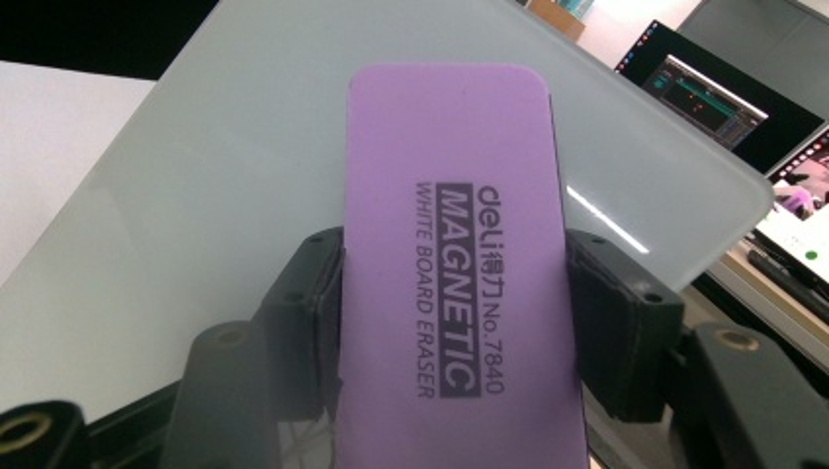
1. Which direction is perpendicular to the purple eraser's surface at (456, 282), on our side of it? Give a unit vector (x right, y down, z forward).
(-0.01, -0.20, -0.98)
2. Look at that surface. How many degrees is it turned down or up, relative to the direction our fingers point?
up by 29 deg
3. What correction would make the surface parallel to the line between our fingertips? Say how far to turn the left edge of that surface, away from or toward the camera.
turn it toward the camera by 1 deg
